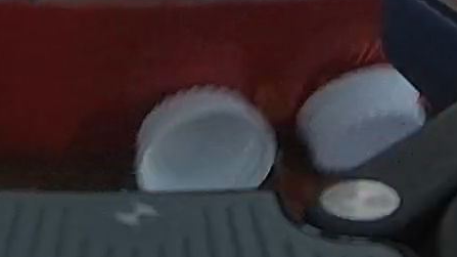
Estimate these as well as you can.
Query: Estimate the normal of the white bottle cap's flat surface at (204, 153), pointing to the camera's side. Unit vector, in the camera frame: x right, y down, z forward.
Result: (0.34, 0.47, -0.82)
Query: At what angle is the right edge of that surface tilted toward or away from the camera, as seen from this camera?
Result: 21 degrees away from the camera
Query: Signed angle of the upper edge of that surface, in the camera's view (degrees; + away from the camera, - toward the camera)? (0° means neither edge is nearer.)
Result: -32
